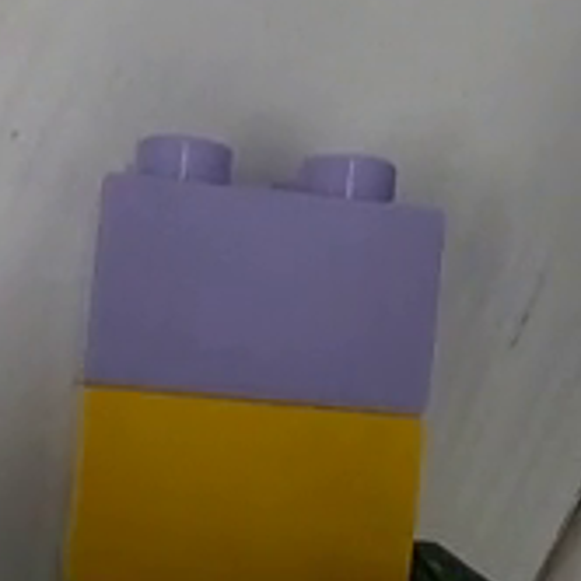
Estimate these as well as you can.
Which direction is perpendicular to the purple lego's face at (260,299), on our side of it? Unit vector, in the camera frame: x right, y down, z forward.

[0.14, -0.07, -0.99]

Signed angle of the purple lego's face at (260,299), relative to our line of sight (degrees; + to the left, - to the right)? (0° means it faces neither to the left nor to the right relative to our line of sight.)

-7

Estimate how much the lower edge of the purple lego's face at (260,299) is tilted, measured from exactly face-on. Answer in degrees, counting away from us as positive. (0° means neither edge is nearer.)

-4

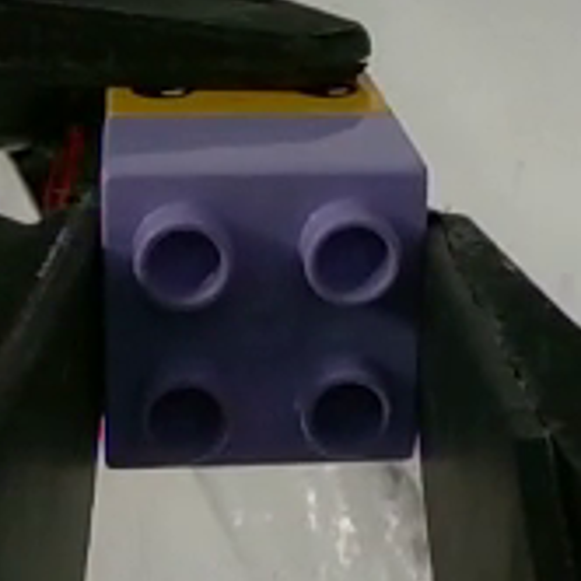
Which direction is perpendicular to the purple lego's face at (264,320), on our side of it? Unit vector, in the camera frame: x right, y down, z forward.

[0.06, 0.35, -0.93]

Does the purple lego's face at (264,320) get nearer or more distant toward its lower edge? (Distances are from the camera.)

More distant.

